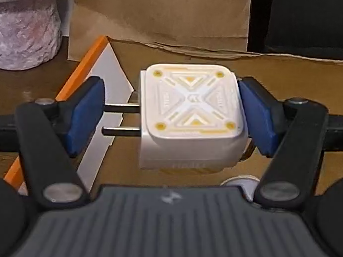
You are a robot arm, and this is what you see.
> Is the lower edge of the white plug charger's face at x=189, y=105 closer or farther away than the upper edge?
closer
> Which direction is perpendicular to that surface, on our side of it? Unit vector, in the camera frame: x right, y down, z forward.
x=-0.01, y=-0.59, z=-0.81
